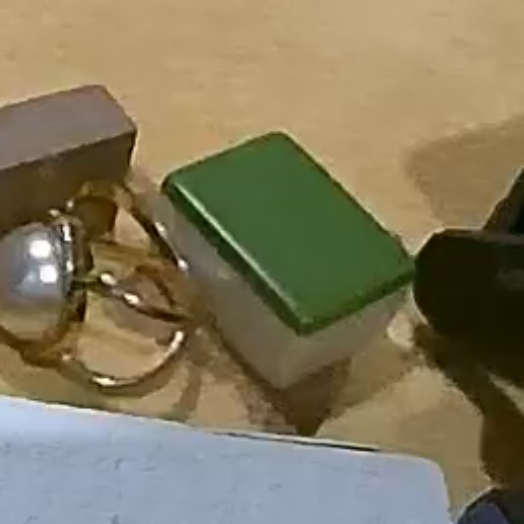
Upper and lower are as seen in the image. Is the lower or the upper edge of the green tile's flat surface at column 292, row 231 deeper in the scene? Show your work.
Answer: Normal (right, down, forward): (0.26, -0.66, -0.71)
Result: The upper edge.
